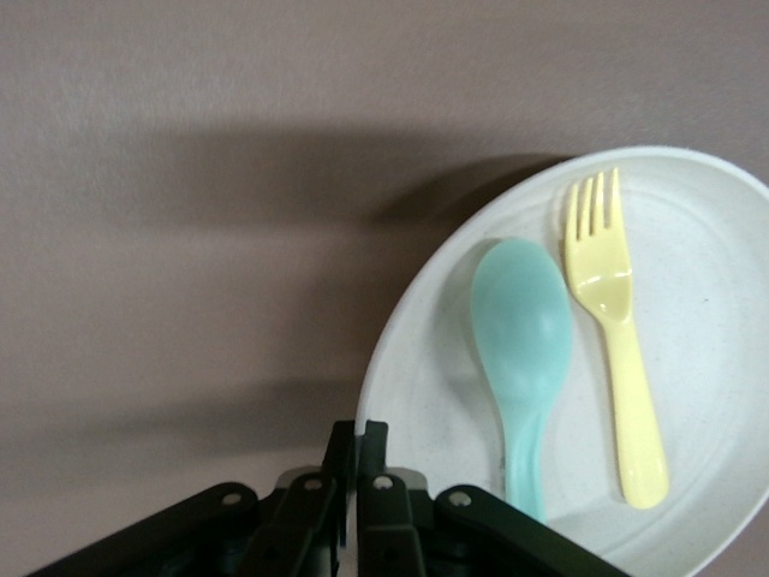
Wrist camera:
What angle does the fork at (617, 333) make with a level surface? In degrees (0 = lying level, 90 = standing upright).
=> 1°
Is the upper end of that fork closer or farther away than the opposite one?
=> Closer
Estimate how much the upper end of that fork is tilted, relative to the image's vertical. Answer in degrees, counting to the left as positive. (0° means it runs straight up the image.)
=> 12
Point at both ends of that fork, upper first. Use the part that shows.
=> (582, 177) and (654, 508)
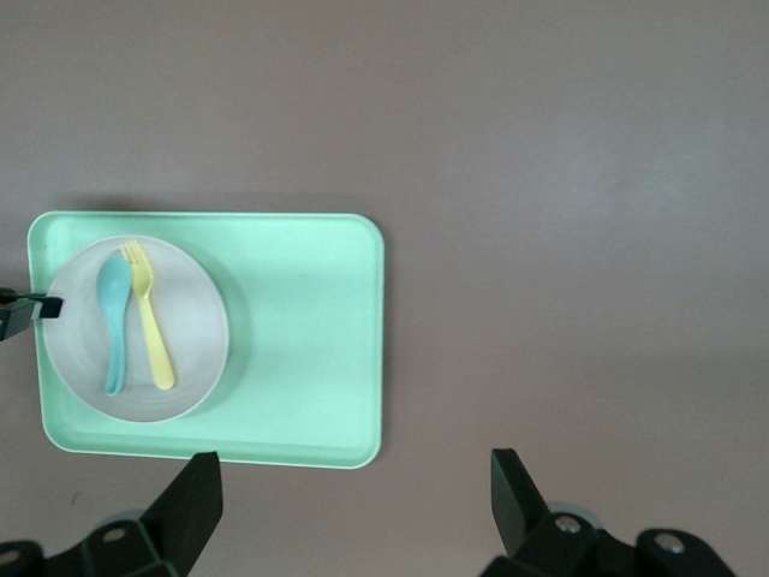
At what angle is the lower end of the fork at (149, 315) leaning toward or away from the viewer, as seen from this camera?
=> 6° away from the viewer
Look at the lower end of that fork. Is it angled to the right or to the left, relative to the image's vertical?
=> To the right
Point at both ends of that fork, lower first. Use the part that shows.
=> (165, 389) and (133, 240)
